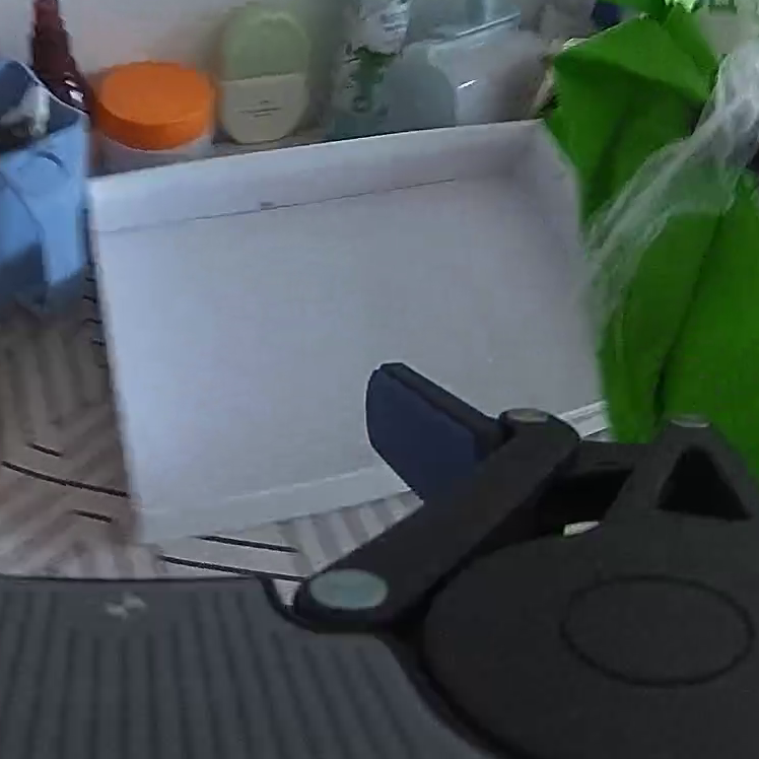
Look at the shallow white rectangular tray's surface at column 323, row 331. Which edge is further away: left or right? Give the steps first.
Normal (right, down, forward): x=0.22, y=-0.49, z=-0.85
Result: right
